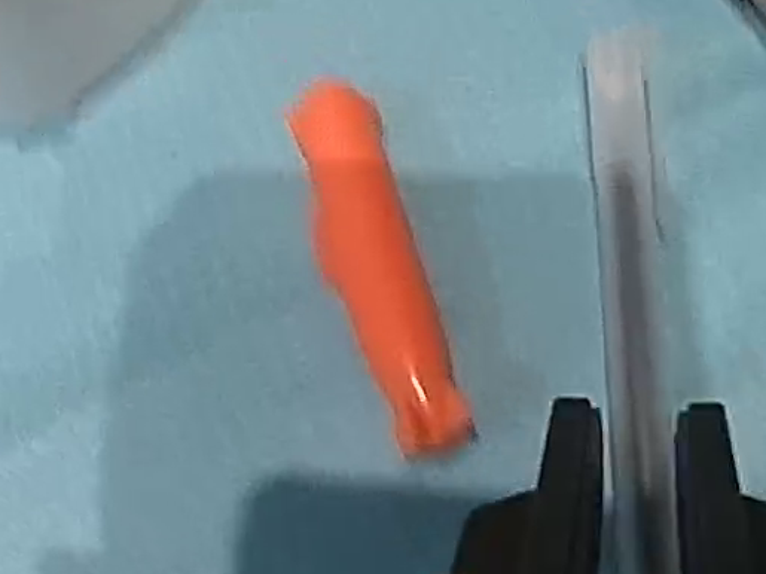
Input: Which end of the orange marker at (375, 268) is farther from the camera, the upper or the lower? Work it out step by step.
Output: Ends: lower (441, 452); upper (318, 82)
Axis, upper to lower (right, down, forward): [0.29, 0.85, -0.44]
Result: the upper end
